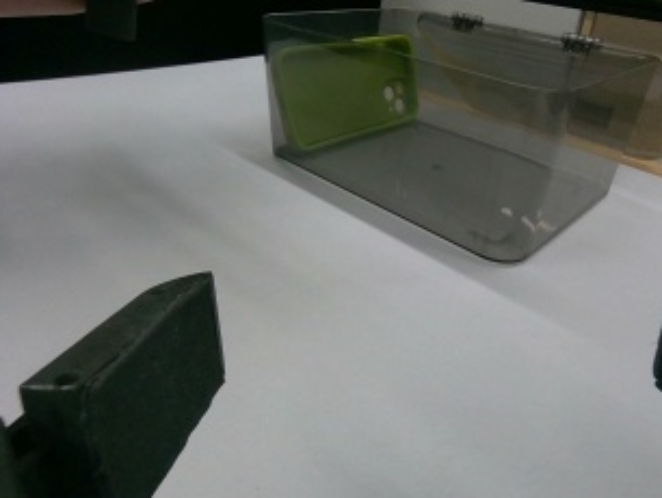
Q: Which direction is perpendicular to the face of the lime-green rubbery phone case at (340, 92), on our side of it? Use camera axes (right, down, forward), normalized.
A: x=-0.76, y=0.37, z=-0.54
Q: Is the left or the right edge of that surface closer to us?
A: the right edge
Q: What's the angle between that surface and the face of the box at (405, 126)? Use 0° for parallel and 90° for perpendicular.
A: 1°
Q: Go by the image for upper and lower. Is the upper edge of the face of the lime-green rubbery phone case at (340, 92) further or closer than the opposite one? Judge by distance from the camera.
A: closer
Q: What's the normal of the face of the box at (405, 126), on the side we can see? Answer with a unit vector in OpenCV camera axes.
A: x=-0.74, y=0.37, z=-0.56
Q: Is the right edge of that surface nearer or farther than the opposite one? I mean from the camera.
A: nearer
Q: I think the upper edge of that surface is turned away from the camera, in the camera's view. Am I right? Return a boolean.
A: false
